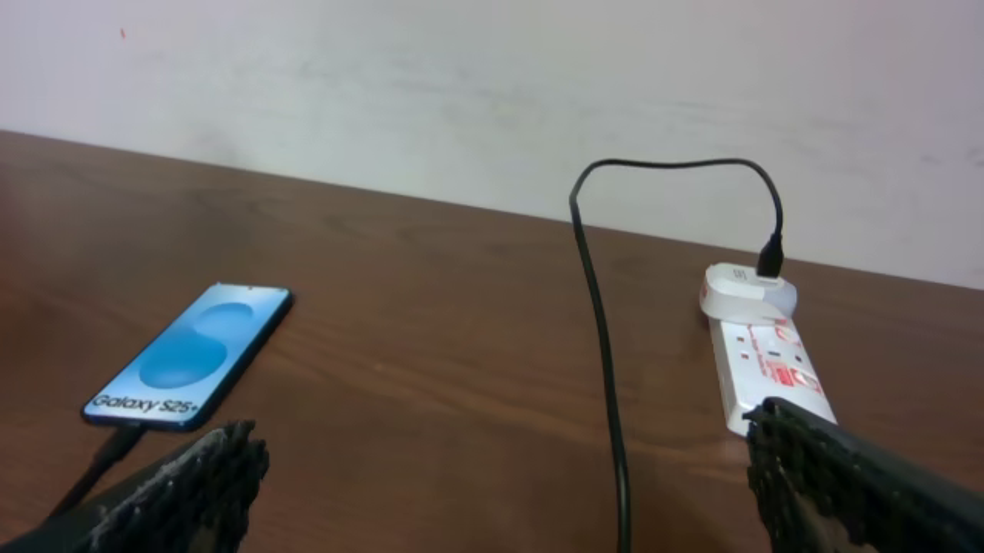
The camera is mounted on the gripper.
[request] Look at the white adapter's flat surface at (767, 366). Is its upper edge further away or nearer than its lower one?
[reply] further away
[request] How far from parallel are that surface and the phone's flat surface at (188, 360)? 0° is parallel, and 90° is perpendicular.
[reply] 2 deg
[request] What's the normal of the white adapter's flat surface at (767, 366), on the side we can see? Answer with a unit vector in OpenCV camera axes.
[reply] [0.02, -0.87, -0.50]
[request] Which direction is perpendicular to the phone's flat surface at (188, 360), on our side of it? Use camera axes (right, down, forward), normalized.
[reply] [0.04, -0.86, -0.51]
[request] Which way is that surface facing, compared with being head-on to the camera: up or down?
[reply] up
